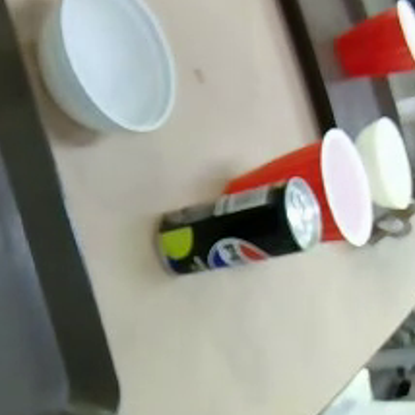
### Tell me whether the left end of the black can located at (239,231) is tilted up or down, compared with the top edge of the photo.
down

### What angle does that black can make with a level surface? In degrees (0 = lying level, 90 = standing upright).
89°

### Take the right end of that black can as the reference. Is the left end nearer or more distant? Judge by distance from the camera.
more distant

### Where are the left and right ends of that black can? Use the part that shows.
(158,249) and (320,213)

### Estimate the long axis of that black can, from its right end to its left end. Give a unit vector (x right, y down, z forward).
x=-0.82, y=0.21, z=0.53

